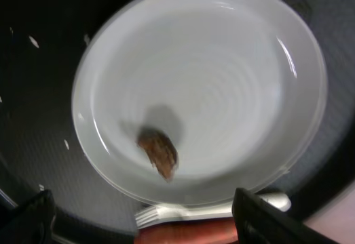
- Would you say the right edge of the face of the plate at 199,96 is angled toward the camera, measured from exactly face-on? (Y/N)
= N
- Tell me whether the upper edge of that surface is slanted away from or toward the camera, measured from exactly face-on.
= toward
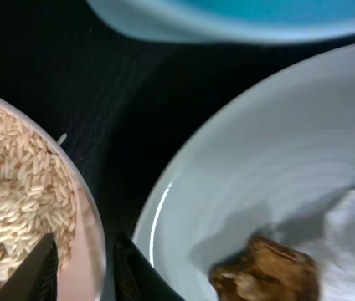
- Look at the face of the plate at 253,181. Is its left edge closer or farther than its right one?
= closer
